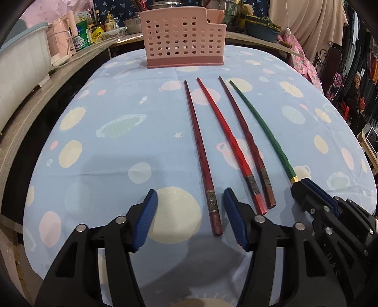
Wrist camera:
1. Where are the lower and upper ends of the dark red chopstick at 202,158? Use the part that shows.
218,236 and 184,80
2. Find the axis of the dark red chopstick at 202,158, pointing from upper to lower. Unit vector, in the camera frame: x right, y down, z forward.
[0.13, 0.81, -0.57]
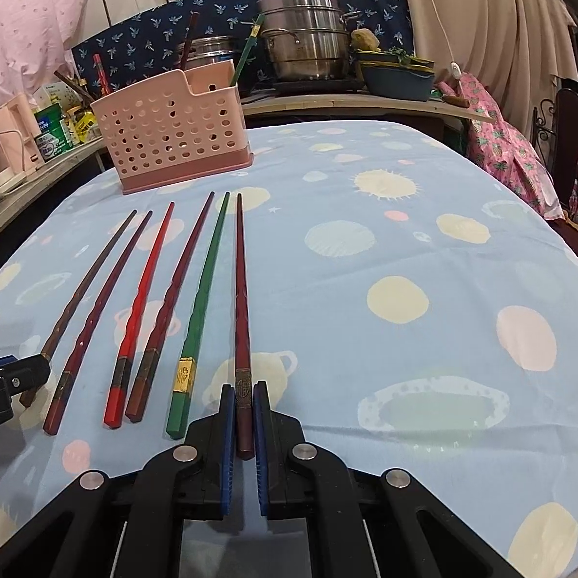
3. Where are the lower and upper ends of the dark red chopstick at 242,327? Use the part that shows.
245,460 and 239,193
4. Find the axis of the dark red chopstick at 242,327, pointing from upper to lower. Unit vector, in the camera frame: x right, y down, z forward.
[0.13, 0.63, -0.76]
